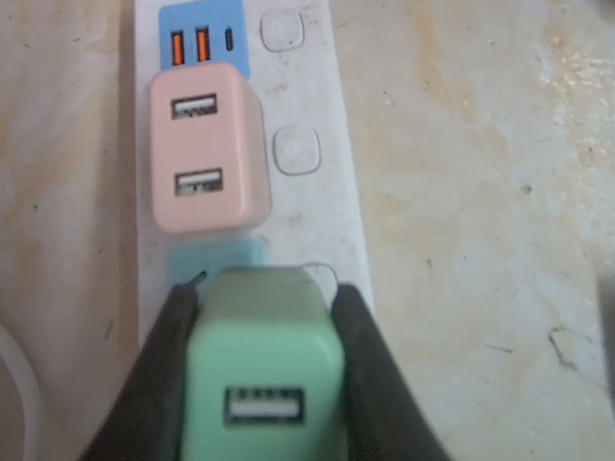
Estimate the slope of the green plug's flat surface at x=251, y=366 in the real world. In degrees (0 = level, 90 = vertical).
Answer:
13°
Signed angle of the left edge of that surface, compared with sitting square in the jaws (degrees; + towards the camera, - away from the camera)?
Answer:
1
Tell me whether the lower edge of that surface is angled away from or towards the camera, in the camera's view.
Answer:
Away
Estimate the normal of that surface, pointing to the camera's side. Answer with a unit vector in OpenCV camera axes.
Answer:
[0.11, 0.18, -0.98]
